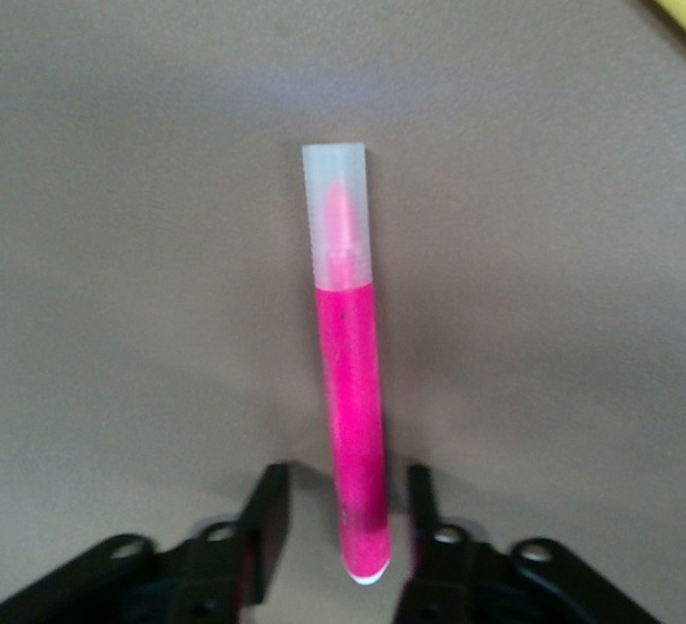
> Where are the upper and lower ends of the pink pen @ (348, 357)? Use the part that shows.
(331, 144) and (367, 584)
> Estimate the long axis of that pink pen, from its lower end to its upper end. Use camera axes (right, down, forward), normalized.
[-0.08, -0.96, -0.28]
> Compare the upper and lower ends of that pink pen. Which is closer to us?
the upper end
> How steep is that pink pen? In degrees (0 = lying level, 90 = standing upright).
2°
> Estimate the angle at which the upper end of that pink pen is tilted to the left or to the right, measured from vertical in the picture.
5° to the left
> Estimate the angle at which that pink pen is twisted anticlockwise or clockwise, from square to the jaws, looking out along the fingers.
3° anticlockwise
